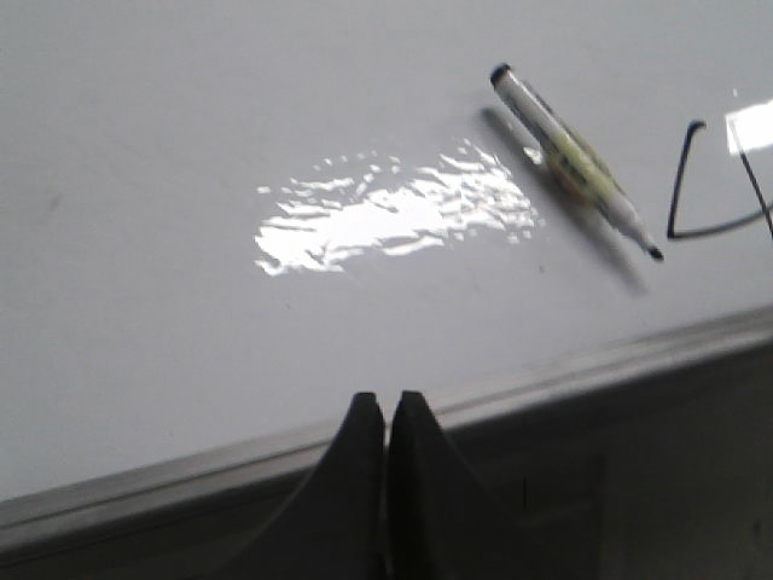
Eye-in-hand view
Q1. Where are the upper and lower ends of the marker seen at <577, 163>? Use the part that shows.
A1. <496, 68> and <661, 260>

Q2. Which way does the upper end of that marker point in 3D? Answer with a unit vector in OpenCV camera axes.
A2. [-0.58, -0.80, 0.18]

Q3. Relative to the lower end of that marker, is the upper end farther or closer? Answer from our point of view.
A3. Farther

